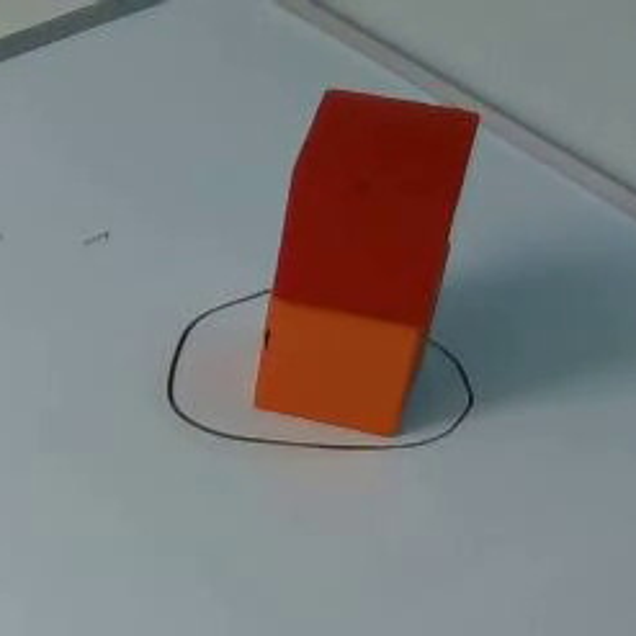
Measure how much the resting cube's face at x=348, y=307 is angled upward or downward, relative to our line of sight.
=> Down by 35°.
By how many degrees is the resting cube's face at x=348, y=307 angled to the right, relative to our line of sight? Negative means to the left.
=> -14
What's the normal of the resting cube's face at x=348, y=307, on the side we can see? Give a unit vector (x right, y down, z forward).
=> (-0.21, 0.57, -0.80)
